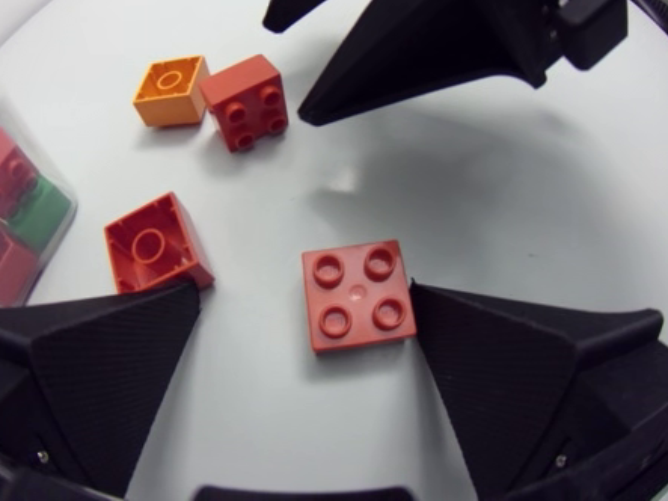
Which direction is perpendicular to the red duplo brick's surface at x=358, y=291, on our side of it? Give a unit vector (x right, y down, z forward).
(0.02, -0.32, -0.95)
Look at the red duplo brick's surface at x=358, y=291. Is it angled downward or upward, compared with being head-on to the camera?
Up.
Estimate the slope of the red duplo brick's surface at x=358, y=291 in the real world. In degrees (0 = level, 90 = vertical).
3 degrees.
